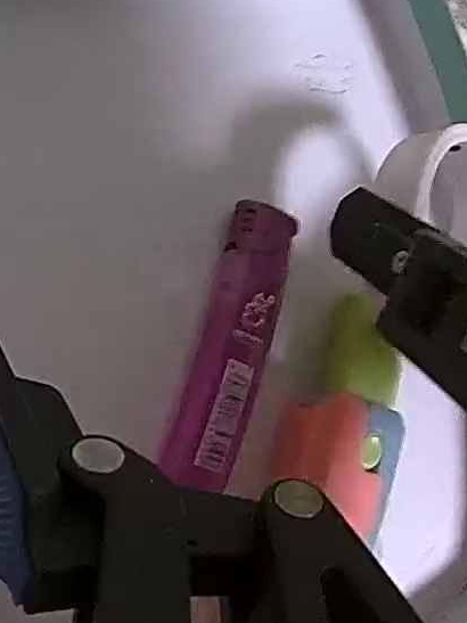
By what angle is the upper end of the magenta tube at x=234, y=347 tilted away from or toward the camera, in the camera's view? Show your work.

Ends: upper x=268, y=204; lower x=187, y=486
Axis, lower to upper (right, down, forward): (0.24, -0.93, 0.27)
Result: 13° away from the camera

